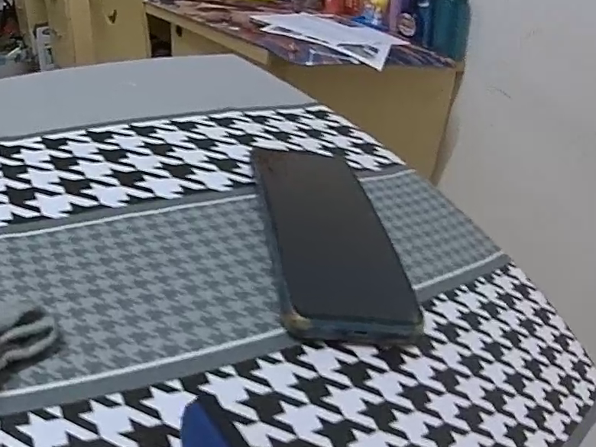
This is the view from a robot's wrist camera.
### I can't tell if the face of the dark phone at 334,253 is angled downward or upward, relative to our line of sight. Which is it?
upward

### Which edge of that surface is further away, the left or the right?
the right edge

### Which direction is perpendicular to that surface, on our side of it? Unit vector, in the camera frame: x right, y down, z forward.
x=0.23, y=-0.81, z=-0.54

